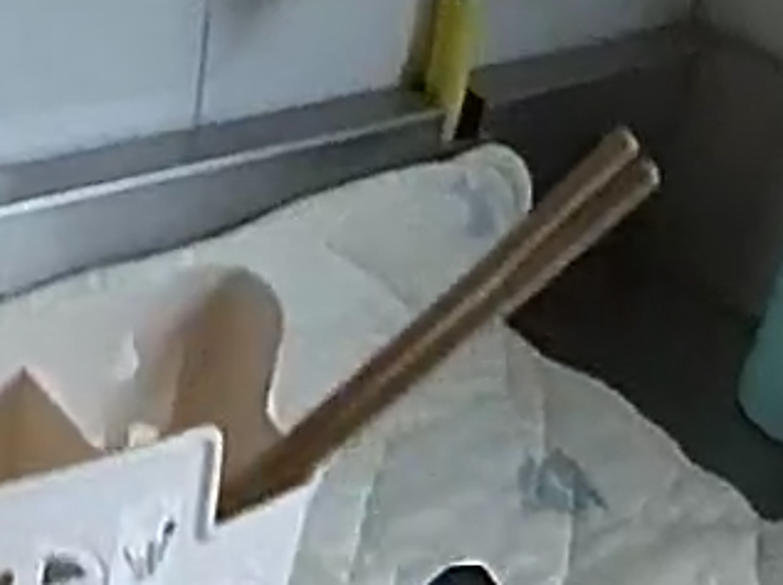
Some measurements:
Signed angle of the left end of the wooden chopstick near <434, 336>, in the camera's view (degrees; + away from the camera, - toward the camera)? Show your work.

Ends: left <215, 512>; right <647, 153>
Axis, right to left (right, down, forward): (-0.73, 0.62, 0.29)
Result: 17

